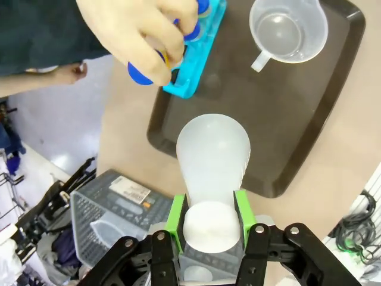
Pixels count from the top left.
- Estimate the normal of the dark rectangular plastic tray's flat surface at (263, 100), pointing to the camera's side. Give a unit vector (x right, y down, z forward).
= (-0.28, 0.36, -0.89)
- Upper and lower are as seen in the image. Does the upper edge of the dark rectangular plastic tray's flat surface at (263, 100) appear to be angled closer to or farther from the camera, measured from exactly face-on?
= Closer.
